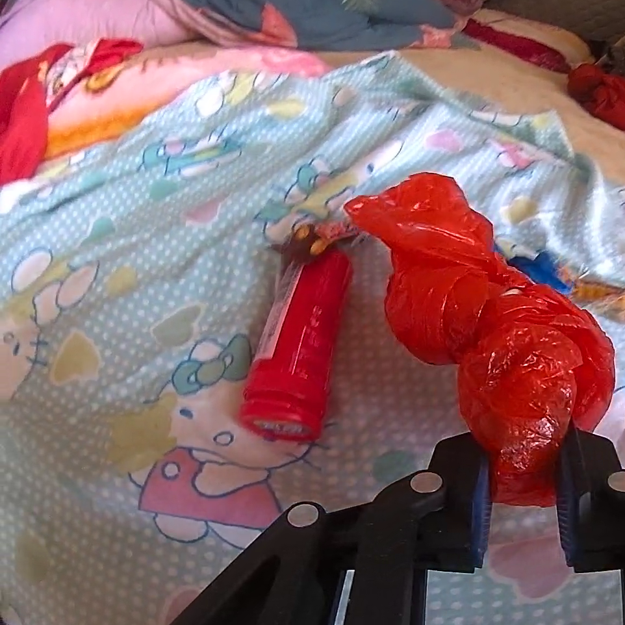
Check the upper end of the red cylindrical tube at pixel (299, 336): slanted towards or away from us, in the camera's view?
away from us
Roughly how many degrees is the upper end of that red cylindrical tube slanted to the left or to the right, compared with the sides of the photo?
to the right by 13°
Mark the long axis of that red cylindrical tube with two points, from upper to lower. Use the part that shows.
(329, 231) and (279, 442)
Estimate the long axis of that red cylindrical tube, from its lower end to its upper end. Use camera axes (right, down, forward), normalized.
(0.20, -0.79, 0.58)
